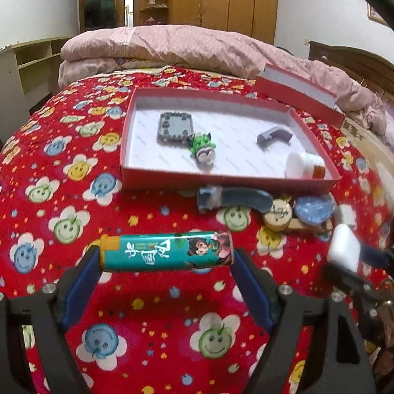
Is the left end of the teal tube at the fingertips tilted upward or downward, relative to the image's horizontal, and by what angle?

downward by 3 deg

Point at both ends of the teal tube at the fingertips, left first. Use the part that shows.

(99, 255) and (232, 246)

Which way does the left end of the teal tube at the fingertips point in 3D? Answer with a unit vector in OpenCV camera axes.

[-0.98, 0.05, -0.20]

